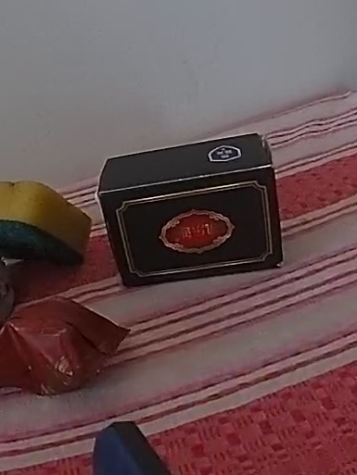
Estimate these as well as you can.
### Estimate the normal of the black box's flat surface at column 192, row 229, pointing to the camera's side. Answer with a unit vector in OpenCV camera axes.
[0.03, 0.47, -0.88]

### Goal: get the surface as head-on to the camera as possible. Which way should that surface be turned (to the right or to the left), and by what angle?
turn it 3 deg to the left

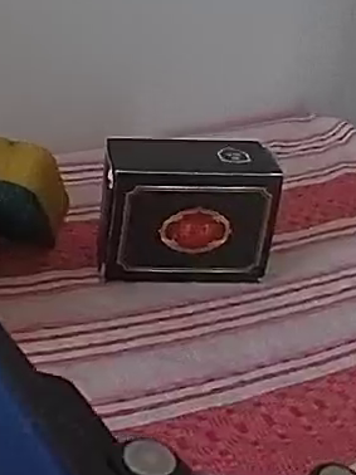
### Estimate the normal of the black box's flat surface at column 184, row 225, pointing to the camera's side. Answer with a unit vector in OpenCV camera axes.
[0.18, 0.42, -0.89]

